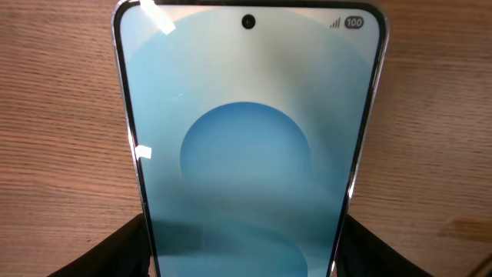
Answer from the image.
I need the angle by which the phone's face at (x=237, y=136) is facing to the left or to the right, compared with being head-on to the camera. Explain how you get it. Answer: Normal (right, down, forward): [-0.01, 0.35, -0.94]
Result: left by 2°
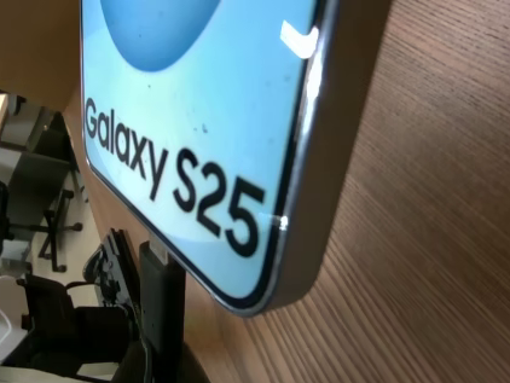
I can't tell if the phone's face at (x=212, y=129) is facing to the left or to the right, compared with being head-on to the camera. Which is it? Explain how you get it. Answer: Normal (right, down, forward): [-0.73, 0.07, -0.69]
Result: left
